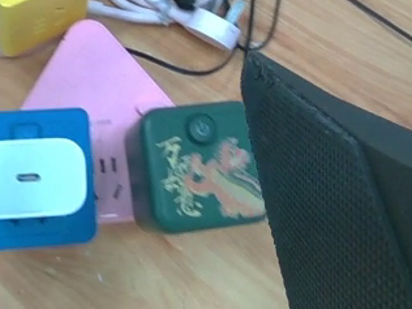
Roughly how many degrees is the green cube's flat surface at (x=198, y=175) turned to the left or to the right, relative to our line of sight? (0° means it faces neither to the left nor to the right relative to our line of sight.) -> 15° right
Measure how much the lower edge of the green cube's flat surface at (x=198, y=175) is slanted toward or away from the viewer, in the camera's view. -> 6° toward
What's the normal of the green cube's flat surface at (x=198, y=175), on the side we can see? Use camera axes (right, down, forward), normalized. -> [0.26, -0.14, -0.96]
